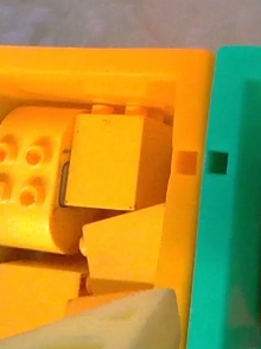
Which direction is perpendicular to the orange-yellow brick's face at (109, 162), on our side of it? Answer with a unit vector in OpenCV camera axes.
x=-0.44, y=-0.07, z=-0.90

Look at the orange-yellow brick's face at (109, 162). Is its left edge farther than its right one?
yes

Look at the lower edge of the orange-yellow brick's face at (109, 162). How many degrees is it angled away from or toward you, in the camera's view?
6° toward me

